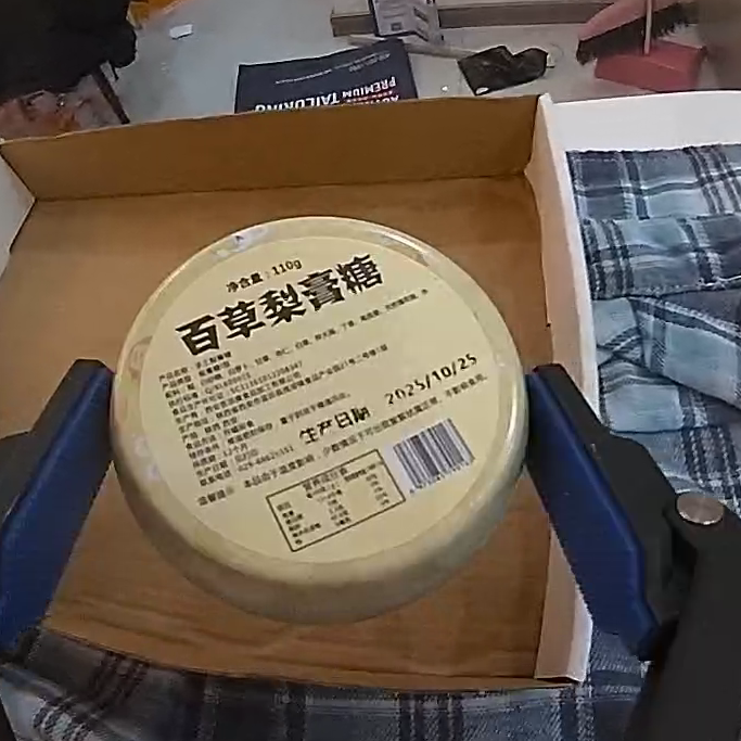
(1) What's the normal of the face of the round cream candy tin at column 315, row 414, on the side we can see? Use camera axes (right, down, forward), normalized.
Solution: [0.05, -0.43, -0.90]
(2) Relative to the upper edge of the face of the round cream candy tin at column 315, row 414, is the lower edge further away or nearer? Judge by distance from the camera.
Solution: nearer
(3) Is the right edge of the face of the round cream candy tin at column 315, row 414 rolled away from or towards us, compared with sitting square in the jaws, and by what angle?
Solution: 2 deg towards us
